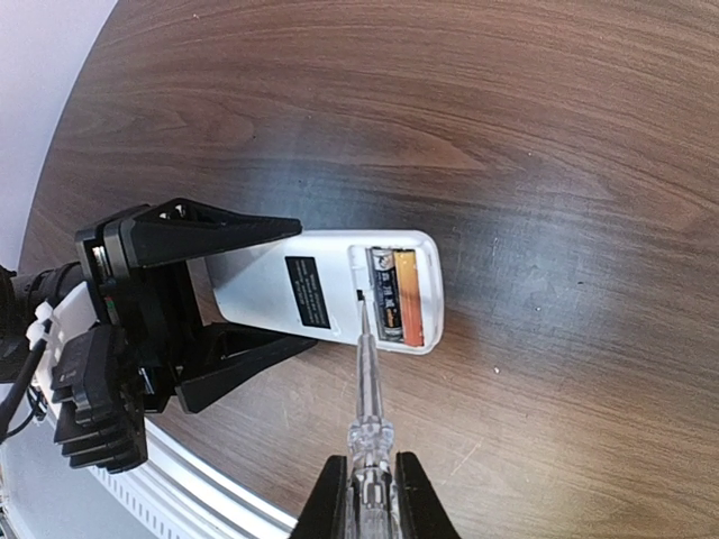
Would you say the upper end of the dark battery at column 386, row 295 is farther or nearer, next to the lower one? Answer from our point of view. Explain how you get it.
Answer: Ends: upper column 380, row 247; lower column 392, row 343
Axis, lower to upper (right, down, forward): [-0.14, -0.92, -0.37]
Result: Nearer
